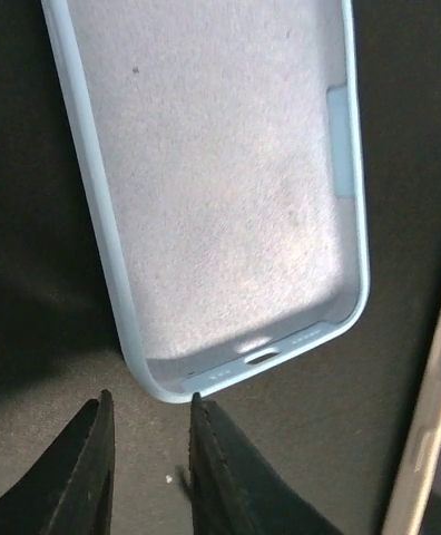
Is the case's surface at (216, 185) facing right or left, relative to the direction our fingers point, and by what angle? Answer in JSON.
{"direction": "right", "degrees": 24}
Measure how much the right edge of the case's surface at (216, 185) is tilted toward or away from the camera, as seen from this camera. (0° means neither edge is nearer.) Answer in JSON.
{"direction": "away", "degrees": 31}
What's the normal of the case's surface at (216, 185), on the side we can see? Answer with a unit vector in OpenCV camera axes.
[0.52, 0.17, -0.84]
